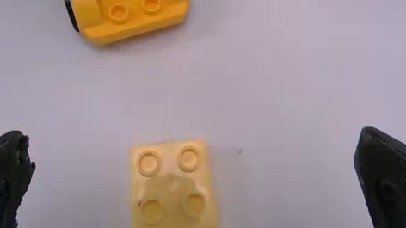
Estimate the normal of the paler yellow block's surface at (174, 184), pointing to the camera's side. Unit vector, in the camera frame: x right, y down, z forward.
x=0.11, y=-0.24, z=-0.97
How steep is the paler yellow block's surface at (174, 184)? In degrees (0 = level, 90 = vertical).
1°
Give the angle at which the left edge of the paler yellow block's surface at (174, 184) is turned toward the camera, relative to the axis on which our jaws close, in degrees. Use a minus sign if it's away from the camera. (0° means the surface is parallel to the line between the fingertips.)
5
